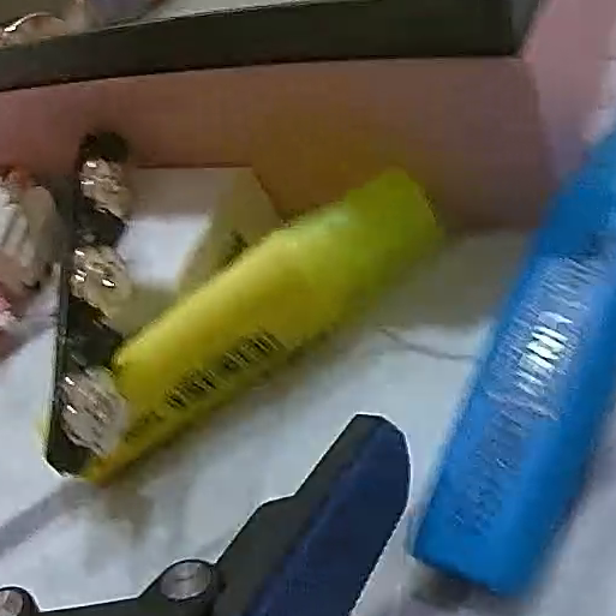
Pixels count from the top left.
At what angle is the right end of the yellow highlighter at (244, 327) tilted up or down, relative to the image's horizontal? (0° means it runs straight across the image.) up by 39 degrees
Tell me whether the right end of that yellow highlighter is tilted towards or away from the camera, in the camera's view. towards the camera
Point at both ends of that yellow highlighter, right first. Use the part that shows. (422, 192) and (78, 469)
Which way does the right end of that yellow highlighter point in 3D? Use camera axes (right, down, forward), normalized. [0.80, -0.60, -0.10]
